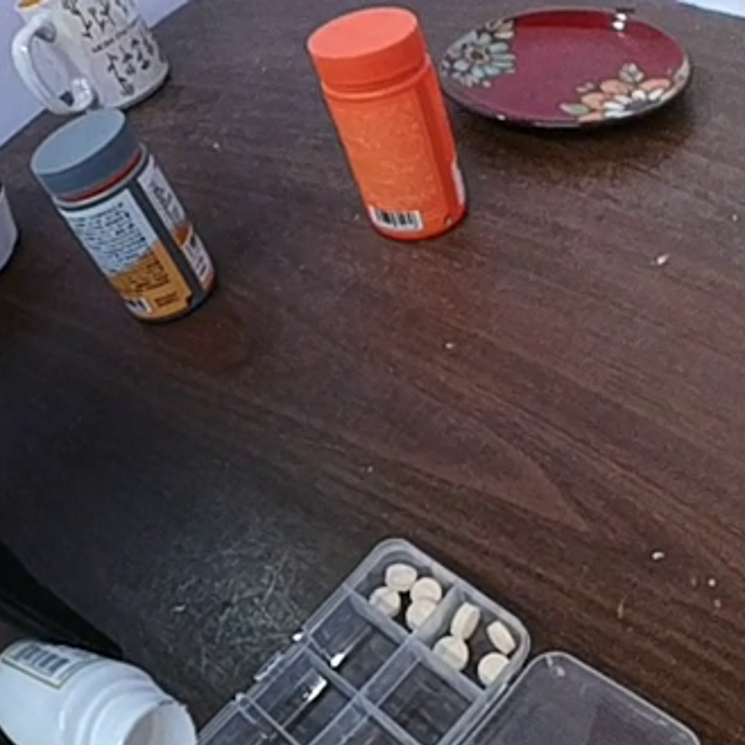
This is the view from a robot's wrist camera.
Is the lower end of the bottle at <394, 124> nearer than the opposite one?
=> no
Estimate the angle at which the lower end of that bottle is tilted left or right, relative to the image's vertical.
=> 17 degrees right
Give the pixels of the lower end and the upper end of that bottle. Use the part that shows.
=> <425, 238> and <358, 11>
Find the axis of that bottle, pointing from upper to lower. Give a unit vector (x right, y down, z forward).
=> x=0.21, y=0.70, z=0.69
